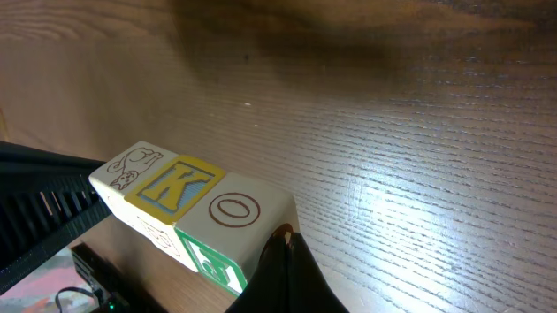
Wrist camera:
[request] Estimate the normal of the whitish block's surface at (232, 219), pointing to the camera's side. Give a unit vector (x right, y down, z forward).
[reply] (-0.15, -0.72, -0.68)
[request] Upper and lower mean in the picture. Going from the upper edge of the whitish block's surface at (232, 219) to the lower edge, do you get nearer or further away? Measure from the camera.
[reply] nearer
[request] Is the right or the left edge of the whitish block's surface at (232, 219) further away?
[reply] left
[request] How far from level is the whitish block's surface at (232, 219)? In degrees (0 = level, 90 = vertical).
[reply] 65°
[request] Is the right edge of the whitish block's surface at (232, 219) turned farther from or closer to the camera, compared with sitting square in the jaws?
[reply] closer
